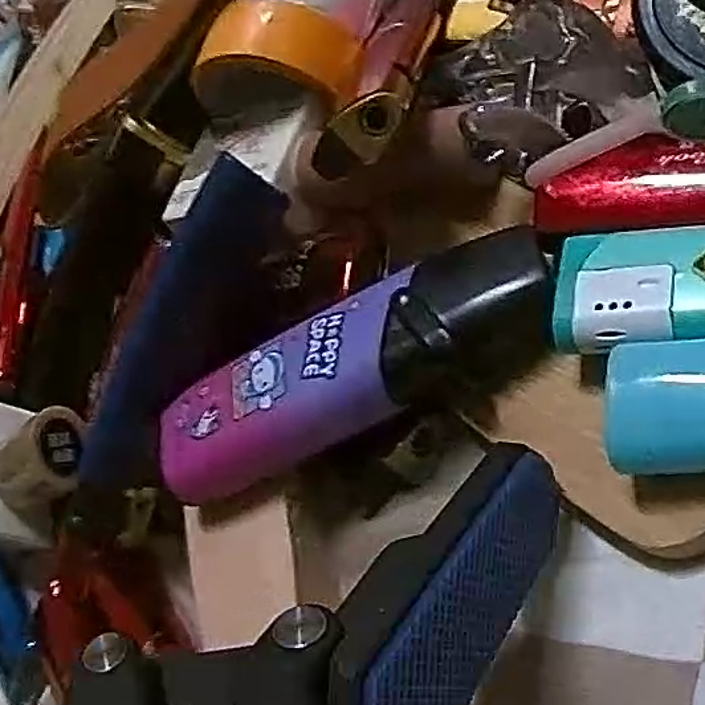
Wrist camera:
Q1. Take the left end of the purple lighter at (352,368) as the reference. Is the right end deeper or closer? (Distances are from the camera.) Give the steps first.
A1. Ends: right (550,267); left (162,473)
Axis, left to right (right, down, forward): (0.85, -0.43, -0.29)
Result: closer

